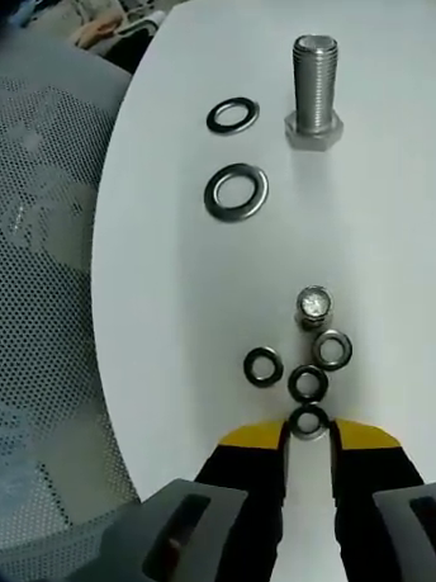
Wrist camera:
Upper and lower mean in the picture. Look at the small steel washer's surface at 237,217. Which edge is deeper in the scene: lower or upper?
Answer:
the upper edge
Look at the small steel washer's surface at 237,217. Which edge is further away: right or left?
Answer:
the left edge
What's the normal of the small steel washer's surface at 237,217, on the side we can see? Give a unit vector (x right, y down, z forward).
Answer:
(-0.31, -0.14, -0.94)
